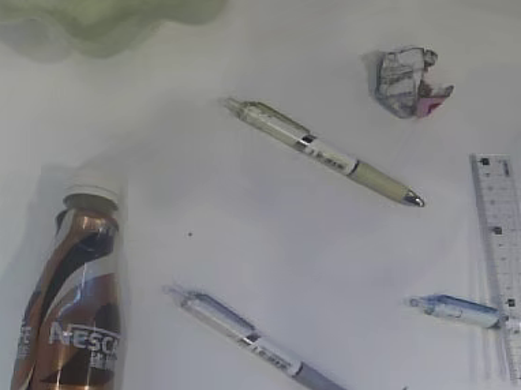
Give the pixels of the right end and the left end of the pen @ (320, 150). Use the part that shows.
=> (422, 207) and (225, 95)
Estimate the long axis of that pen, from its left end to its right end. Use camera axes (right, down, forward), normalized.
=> [0.85, 0.50, 0.17]
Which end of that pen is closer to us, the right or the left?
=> the left end
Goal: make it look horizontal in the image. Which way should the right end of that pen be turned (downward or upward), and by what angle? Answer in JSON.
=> {"turn": "up", "degrees": 30}
